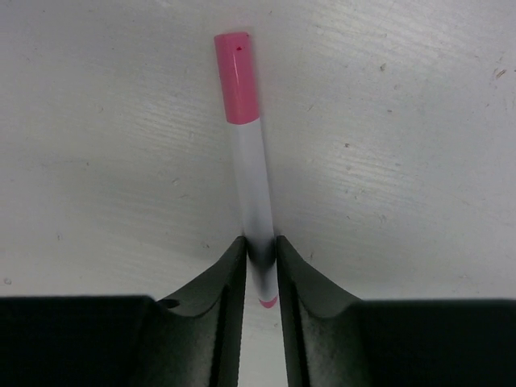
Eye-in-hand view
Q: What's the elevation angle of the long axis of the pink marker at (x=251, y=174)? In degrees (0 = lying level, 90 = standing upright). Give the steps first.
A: Ends: upper (x=232, y=33); lower (x=269, y=307)
Axis, lower to upper (right, down, forward): [-0.11, -0.89, -0.45]
Up: [-0.04, 0.44, -0.90]
Result: 1°.
